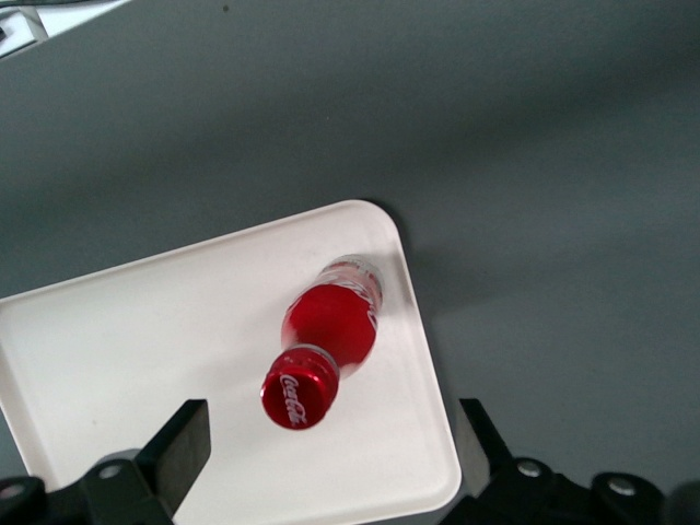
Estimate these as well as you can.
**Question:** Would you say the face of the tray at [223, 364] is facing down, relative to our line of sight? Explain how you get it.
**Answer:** Normal (right, down, forward): [-0.09, 0.16, -0.98]
Result: yes

